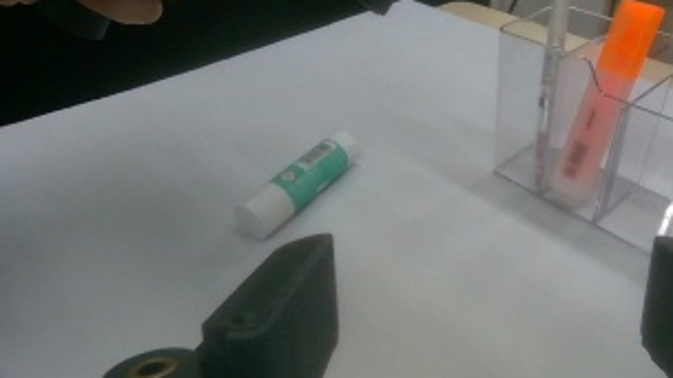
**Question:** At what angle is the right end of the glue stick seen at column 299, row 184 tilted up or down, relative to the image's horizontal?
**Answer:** Up by 39°

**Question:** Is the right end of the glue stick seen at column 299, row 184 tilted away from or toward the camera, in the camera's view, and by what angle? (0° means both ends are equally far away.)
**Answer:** Away from the camera by 32°

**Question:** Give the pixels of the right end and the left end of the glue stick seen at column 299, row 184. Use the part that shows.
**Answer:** column 354, row 139 and column 242, row 230

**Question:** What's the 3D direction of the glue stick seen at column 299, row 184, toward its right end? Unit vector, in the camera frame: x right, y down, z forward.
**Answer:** (0.62, -0.56, 0.55)

